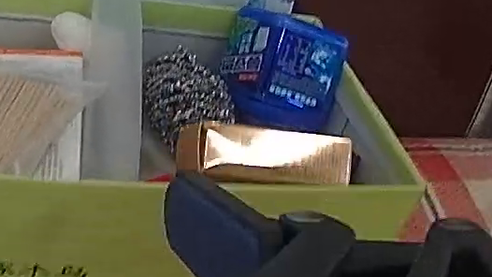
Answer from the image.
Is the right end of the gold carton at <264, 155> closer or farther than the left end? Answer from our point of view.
Farther.
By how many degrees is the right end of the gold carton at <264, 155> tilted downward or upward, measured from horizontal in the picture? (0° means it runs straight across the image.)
4° down.
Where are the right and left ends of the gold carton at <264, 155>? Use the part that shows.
<352, 161> and <177, 147>
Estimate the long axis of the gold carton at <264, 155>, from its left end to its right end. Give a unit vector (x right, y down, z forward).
(0.91, 0.09, 0.41)
